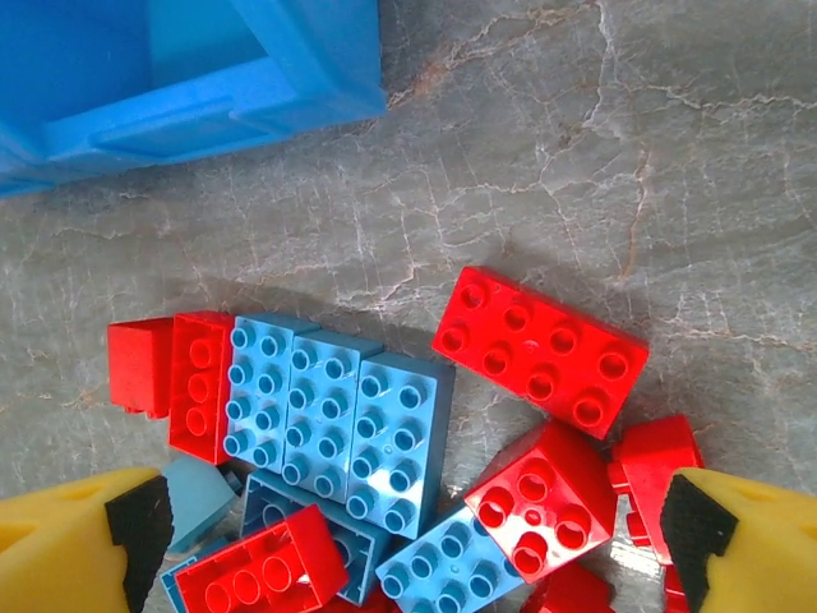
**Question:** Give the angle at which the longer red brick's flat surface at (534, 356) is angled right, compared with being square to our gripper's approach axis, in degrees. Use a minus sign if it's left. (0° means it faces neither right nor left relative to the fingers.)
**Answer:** -27

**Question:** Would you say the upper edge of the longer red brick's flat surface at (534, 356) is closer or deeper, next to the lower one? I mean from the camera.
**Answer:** closer

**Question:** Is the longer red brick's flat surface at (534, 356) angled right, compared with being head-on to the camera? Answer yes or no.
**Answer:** no

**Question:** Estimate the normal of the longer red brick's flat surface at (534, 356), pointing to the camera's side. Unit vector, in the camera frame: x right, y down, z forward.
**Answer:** x=-0.44, y=0.07, z=-0.90

